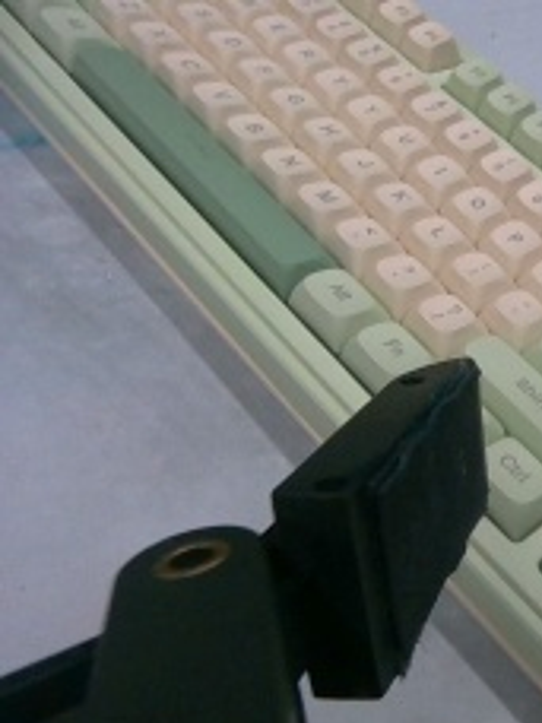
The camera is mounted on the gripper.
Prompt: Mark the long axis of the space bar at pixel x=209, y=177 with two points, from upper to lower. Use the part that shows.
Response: x=79, y=46 and x=312, y=282

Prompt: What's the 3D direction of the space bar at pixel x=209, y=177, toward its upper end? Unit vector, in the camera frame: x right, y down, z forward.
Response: [-0.50, -0.62, 0.60]

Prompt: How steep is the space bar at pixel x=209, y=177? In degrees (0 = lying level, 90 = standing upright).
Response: 1 degree

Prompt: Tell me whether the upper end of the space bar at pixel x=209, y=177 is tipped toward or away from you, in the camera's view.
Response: away

